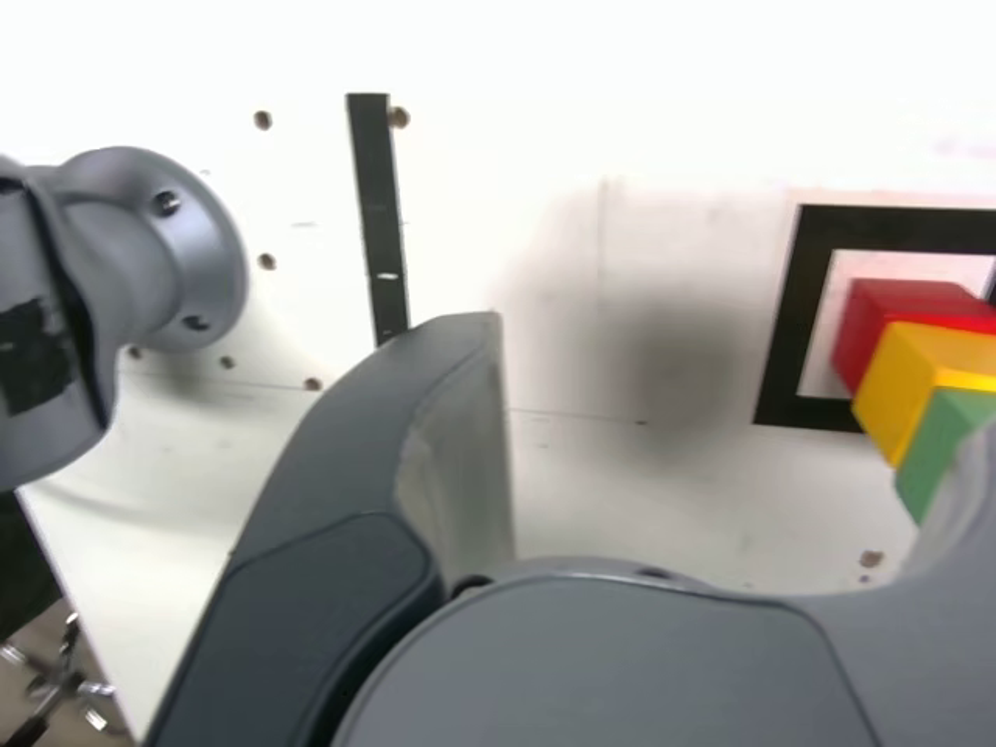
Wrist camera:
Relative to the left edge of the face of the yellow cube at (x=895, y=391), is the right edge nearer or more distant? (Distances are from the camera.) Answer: Nearer.
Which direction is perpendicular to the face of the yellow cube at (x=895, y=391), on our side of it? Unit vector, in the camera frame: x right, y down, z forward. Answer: x=-0.99, y=-0.07, z=0.14
